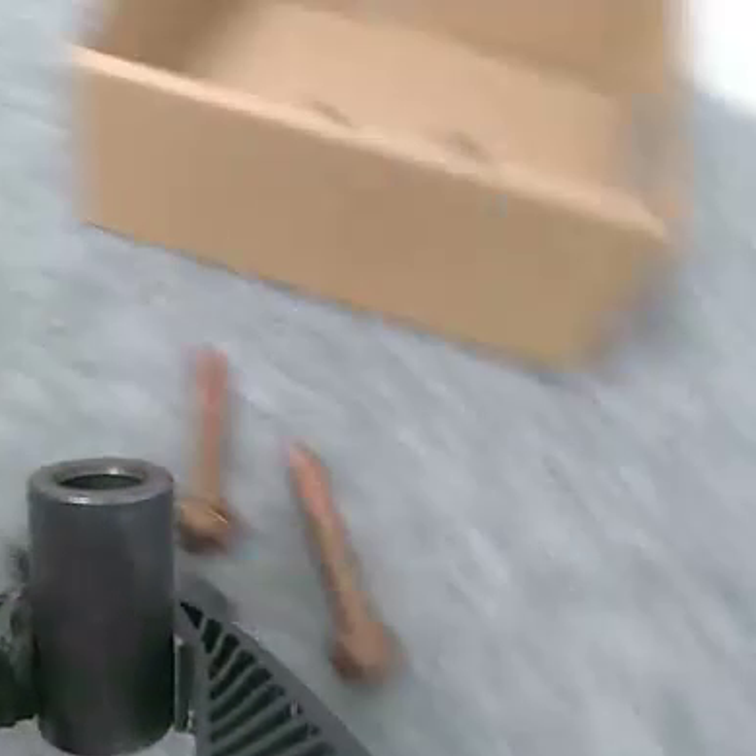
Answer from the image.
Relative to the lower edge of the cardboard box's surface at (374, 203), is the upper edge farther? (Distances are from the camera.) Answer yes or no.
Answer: No
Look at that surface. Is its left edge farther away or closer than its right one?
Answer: Farther away
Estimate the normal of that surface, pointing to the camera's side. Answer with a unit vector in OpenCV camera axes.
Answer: (-0.24, 0.72, -0.66)
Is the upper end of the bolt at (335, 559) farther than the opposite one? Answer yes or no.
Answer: Yes
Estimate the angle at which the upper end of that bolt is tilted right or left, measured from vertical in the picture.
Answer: 17 degrees left
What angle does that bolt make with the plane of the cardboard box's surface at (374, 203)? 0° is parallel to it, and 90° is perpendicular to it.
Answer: 59 degrees
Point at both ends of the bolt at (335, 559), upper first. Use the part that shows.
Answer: (299, 442) and (374, 681)
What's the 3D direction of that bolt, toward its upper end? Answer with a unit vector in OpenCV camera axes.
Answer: (-0.29, -0.72, 0.63)
